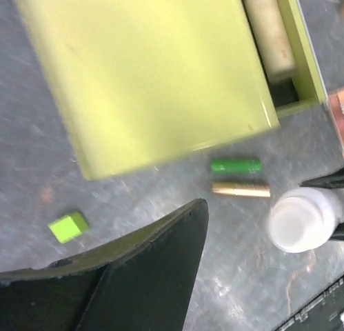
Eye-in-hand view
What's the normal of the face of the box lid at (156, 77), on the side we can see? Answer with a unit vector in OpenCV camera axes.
[0.05, -0.04, -1.00]
